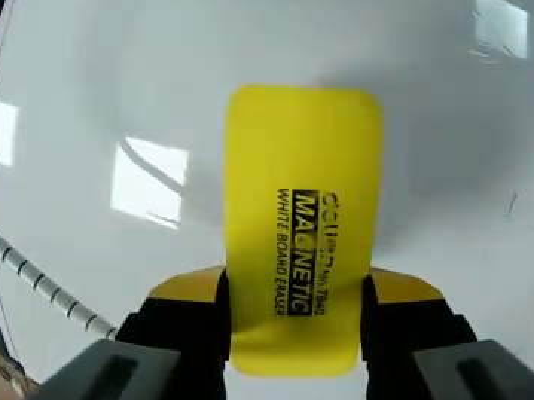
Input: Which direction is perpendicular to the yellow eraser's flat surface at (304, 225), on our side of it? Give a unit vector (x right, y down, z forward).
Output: (-0.03, 0.18, -0.98)
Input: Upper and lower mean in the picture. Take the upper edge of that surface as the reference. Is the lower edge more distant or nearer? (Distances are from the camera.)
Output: More distant
